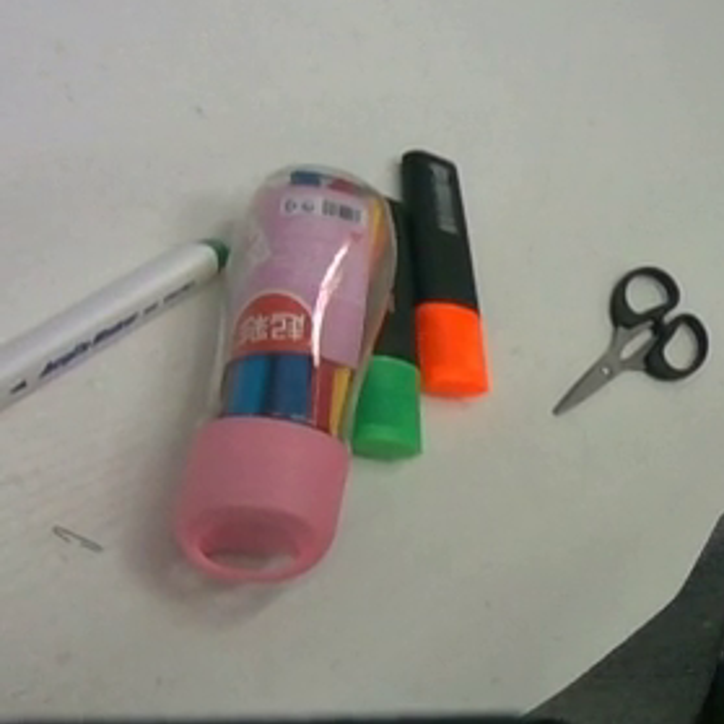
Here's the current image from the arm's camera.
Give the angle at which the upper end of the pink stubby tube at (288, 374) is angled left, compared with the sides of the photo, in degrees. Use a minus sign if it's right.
-13

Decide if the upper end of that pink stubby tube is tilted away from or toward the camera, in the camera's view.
away

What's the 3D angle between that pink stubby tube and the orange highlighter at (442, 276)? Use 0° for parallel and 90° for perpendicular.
14 degrees

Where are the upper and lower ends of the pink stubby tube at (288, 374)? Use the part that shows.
(334, 171) and (242, 581)

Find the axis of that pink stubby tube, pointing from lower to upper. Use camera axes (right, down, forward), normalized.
x=0.16, y=-0.87, z=0.46

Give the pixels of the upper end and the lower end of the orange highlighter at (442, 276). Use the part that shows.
(426, 151) and (459, 397)

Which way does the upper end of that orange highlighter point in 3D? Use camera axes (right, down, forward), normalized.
x=-0.08, y=-0.90, z=0.44

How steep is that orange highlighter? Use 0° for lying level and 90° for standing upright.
2 degrees

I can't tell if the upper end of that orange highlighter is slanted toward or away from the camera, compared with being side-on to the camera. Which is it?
away

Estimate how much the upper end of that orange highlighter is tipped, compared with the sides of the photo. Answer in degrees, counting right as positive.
-8

